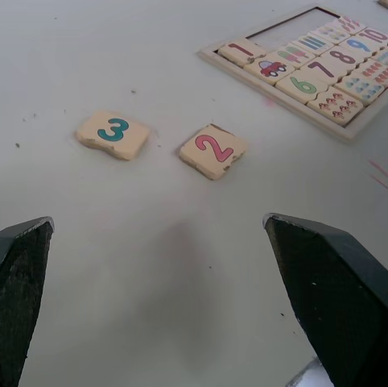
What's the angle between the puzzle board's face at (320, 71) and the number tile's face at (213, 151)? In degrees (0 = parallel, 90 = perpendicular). 1°
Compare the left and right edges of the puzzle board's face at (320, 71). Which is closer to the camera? Left
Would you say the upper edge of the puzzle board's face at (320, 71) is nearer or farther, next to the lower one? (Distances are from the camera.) Farther
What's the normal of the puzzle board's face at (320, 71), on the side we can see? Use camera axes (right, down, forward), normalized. (0.27, -0.60, -0.75)
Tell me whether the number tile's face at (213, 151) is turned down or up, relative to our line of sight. Up
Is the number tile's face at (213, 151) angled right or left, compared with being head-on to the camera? Right
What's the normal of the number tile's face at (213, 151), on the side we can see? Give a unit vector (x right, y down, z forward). (0.25, -0.60, -0.76)
